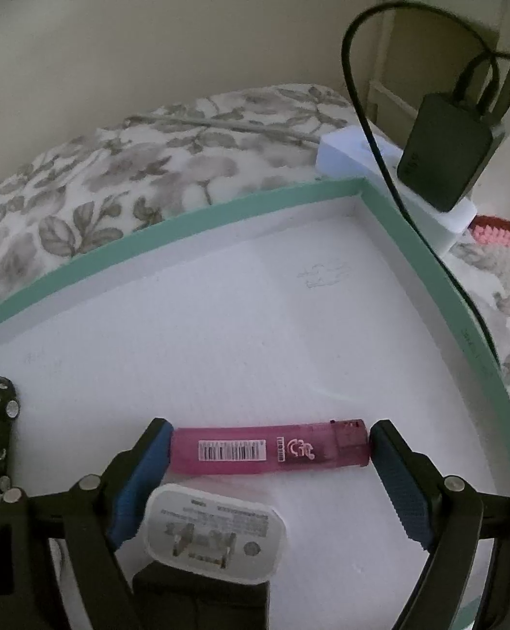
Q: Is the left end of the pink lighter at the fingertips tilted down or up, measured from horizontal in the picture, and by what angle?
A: Down by 4°
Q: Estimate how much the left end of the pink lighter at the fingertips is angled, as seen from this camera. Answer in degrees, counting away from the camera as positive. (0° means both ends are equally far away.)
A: 1
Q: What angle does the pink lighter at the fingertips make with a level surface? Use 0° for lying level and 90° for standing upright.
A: 2°
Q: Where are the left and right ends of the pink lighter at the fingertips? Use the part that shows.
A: x=169, y=452 and x=368, y=439
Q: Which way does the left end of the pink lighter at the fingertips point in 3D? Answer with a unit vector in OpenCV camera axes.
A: x=-1.00, y=0.07, z=0.04
